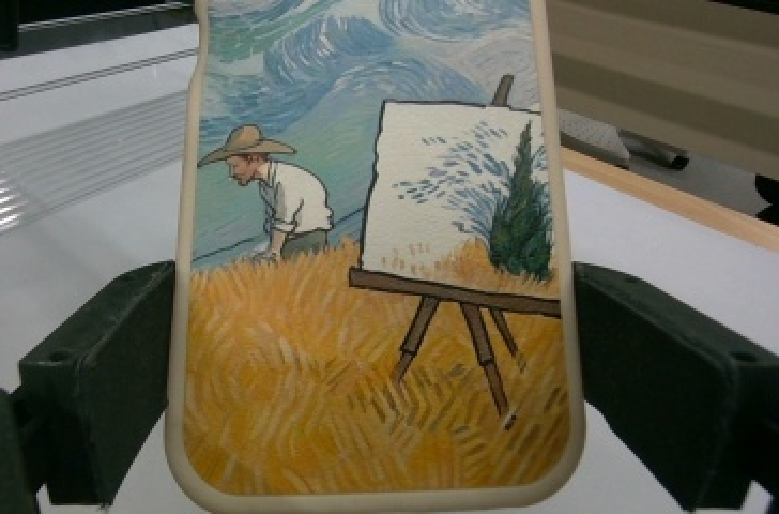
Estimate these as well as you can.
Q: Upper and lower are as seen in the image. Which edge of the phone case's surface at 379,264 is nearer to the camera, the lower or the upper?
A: lower
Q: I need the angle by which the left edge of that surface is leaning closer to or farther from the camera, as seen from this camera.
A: 5 degrees closer
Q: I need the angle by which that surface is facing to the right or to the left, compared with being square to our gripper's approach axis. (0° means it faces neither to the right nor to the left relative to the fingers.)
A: 2 degrees left
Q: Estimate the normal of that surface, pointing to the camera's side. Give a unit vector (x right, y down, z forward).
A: (0.11, -0.18, -0.98)
